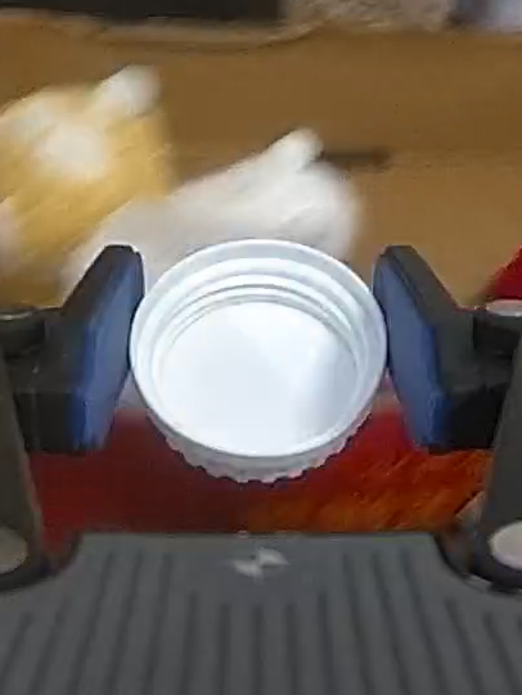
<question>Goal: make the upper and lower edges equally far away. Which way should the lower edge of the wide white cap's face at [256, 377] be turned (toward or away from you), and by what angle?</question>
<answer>turn it 23° away from me</answer>
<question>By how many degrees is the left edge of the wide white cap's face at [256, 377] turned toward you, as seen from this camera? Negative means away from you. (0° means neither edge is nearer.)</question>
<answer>1</answer>
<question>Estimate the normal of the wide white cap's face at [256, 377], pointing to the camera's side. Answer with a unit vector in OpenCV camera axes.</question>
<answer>(0.02, -0.42, -0.91)</answer>
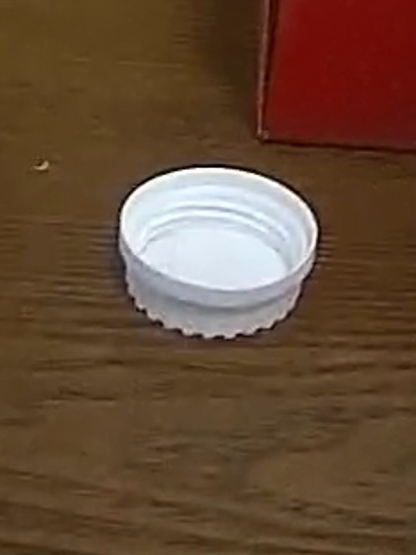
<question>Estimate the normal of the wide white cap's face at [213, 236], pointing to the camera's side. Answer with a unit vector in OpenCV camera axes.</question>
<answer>(0.10, -0.73, -0.67)</answer>
